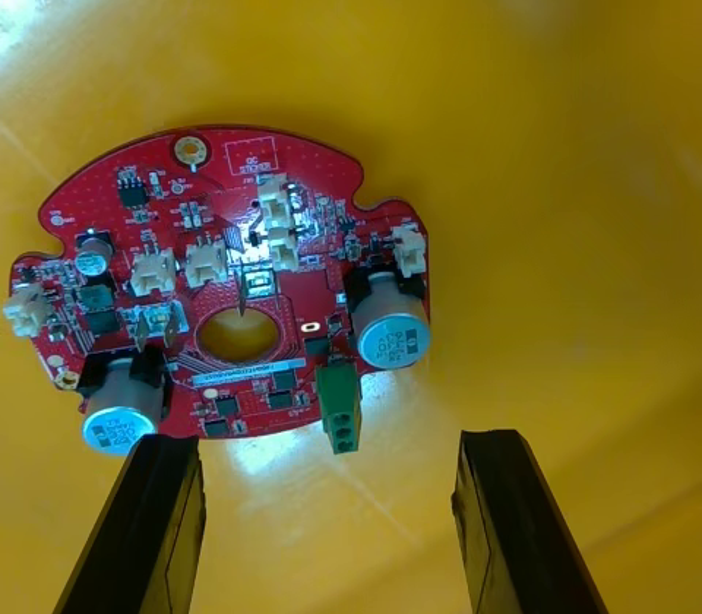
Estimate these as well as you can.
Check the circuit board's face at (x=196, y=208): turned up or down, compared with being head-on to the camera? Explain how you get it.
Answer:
Normal (right, down, forward): x=0.15, y=0.62, z=-0.77
Result: down
